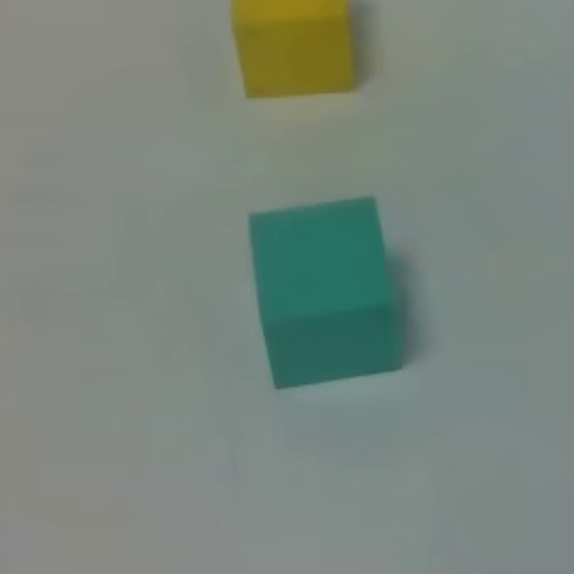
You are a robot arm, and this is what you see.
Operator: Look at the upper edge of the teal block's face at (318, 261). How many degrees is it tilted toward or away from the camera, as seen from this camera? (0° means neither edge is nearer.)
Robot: away by 34°
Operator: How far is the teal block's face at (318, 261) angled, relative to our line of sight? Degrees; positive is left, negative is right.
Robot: 6
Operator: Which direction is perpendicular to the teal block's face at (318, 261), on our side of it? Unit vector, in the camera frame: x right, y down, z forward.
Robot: x=-0.11, y=-0.54, z=-0.83
